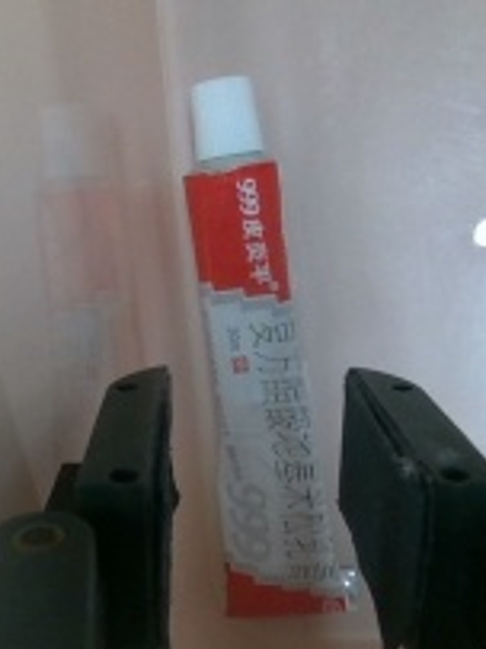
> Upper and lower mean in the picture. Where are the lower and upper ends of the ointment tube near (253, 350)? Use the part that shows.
(282, 616) and (222, 76)
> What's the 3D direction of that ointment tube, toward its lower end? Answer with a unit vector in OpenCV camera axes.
(0.11, 0.98, 0.18)
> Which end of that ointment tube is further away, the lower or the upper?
the lower end
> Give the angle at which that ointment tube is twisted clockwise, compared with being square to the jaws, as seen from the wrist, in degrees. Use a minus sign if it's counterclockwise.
-8
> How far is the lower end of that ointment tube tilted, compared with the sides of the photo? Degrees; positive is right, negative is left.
6
